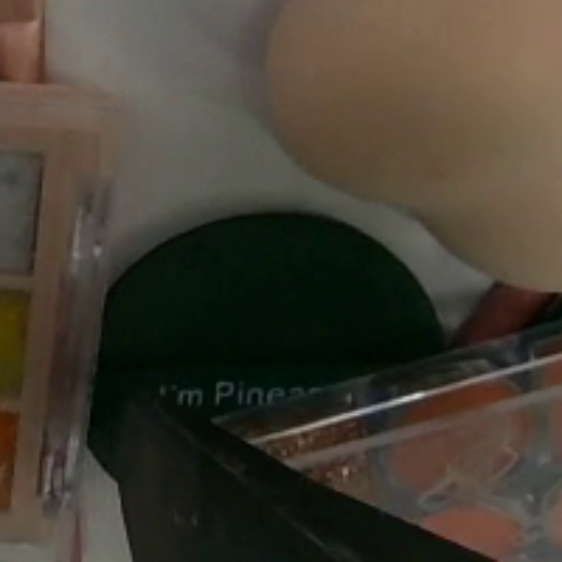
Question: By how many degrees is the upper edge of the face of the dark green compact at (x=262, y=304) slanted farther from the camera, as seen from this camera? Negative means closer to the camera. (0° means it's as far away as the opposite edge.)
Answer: -15

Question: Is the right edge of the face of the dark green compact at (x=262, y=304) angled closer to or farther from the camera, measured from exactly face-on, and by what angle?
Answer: farther from the camera by 12°

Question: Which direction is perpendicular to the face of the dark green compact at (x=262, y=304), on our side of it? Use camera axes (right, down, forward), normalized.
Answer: [0.22, 0.23, -0.95]

